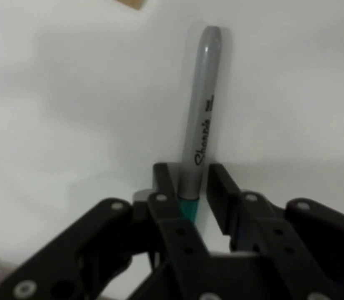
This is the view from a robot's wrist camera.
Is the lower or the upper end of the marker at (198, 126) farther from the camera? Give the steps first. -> Ends: upper (213, 26); lower (185, 220)
Axis, lower to upper (right, down, forward): (0.11, -0.94, -0.34)
Result: the lower end
